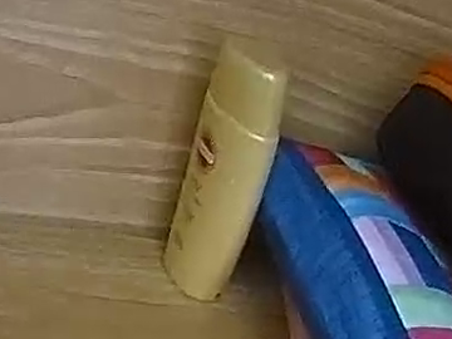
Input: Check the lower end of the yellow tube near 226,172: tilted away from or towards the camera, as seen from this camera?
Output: away
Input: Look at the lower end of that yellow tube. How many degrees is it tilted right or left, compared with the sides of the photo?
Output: left by 15°
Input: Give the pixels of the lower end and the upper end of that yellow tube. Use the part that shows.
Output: 188,296 and 255,45
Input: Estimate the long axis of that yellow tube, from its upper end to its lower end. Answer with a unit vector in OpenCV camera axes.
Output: [-0.28, 0.87, 0.41]
